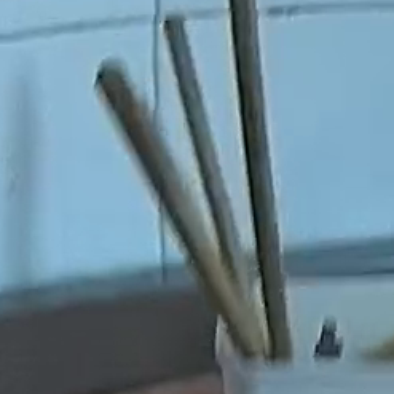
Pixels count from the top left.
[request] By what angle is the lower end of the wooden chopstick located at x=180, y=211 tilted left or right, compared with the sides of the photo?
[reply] 27 degrees right
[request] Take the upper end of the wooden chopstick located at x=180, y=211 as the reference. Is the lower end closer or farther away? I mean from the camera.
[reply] Farther away
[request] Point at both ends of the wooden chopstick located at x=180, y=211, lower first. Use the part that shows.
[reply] x=258, y=360 and x=105, y=63
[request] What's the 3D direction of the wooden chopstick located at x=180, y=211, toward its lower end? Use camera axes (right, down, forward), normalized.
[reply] x=0.39, y=0.76, z=0.51
